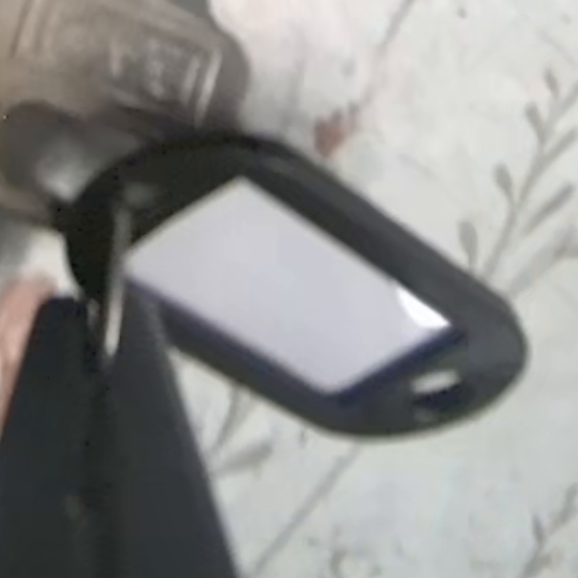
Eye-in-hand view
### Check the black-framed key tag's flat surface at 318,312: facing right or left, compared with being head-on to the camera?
right

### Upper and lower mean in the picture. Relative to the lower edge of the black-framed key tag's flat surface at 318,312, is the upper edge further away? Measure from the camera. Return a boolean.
false

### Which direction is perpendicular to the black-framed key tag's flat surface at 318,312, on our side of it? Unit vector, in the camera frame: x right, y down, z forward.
(0.16, 0.84, -0.52)

